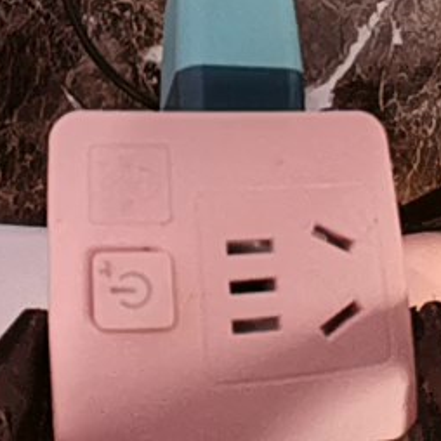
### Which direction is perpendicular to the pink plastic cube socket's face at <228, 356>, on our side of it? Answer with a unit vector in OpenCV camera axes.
[0.22, -0.15, -0.96]

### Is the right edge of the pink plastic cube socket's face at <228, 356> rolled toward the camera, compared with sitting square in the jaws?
No.

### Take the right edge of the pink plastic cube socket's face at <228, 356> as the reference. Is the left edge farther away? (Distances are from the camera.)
No.

